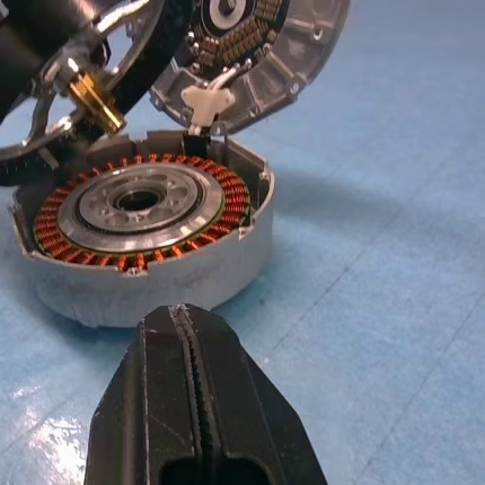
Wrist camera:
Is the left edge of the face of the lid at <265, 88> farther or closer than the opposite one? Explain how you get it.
Normal (right, down, forward): (-0.48, 0.12, -0.87)
Result: farther
